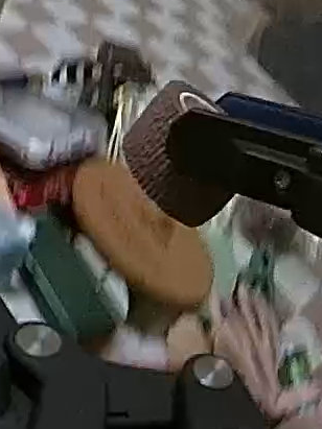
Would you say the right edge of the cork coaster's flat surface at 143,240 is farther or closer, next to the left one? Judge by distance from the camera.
farther
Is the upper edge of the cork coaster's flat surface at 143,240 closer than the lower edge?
no
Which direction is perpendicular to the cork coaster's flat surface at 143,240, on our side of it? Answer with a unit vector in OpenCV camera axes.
[0.62, -0.66, -0.42]
